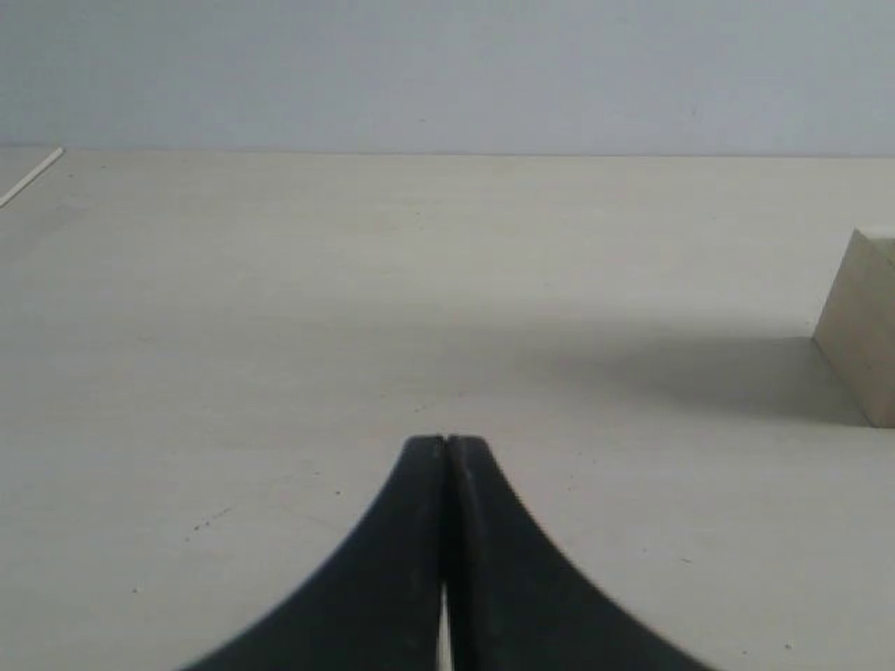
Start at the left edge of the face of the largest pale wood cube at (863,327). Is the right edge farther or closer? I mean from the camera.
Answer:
Closer
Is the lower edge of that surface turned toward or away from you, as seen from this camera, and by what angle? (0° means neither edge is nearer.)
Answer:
Toward me by 3 degrees
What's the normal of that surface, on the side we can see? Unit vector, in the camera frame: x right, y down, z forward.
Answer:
x=-1.00, y=-0.03, z=0.03
